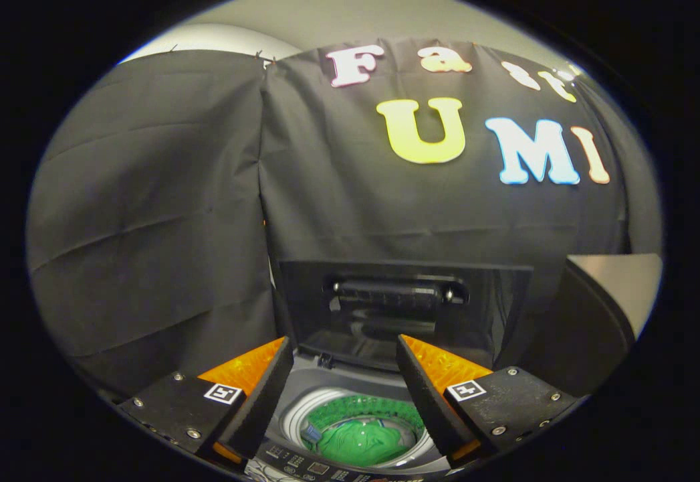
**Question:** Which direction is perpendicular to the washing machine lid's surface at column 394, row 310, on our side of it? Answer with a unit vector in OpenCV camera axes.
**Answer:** [-0.37, 0.22, -0.90]

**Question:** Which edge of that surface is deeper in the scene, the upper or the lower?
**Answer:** Lower

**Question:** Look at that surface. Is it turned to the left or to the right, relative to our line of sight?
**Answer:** Left

